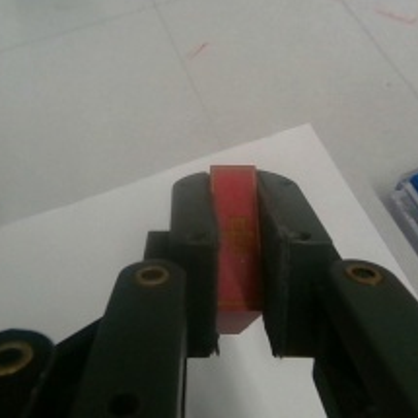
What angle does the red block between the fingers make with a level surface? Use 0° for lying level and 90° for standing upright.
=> 2°
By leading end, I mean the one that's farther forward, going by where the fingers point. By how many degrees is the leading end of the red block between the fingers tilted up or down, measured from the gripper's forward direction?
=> up by 43°
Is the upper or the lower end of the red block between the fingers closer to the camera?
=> the lower end
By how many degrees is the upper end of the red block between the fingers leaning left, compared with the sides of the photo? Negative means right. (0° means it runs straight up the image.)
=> 2
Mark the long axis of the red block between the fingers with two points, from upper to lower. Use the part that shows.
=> [235, 165] and [242, 333]
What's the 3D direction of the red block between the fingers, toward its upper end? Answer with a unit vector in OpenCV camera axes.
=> [0.00, -0.90, 0.44]
